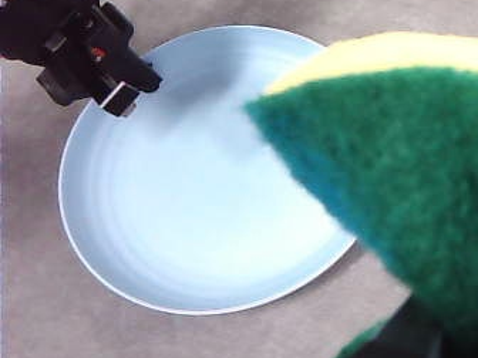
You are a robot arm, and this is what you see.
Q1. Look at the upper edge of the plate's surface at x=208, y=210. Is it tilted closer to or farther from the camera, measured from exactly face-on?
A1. farther from the camera

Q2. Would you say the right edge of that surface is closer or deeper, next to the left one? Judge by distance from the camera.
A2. closer

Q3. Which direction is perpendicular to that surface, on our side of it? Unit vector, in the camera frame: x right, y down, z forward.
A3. (-0.26, -0.48, -0.84)

